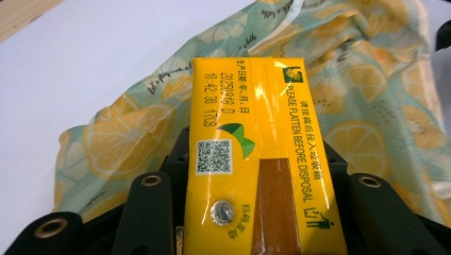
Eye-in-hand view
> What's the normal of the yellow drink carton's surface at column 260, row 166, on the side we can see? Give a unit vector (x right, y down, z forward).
[0.06, -0.41, -0.91]
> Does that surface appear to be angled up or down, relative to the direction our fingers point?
up
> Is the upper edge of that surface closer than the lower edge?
no
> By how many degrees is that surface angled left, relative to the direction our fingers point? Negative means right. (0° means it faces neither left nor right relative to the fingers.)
-5
